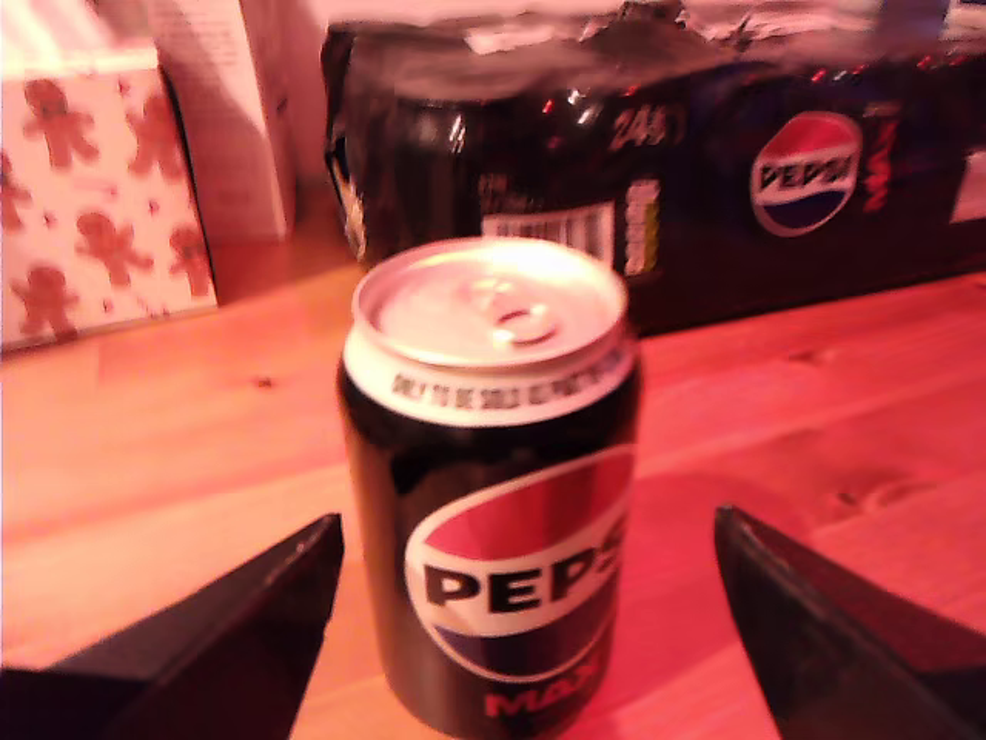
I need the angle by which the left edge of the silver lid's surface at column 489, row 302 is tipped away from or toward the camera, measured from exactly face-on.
0°

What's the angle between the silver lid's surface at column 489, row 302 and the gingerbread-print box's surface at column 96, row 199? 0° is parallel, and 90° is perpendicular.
87°

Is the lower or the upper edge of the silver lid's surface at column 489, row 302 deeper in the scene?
Upper

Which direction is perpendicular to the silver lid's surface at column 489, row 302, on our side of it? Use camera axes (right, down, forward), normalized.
[0.00, -0.80, -0.59]

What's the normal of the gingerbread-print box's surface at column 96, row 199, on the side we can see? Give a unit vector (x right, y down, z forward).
[0.41, 0.49, -0.76]

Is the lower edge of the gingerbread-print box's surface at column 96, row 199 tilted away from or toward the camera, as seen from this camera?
Away

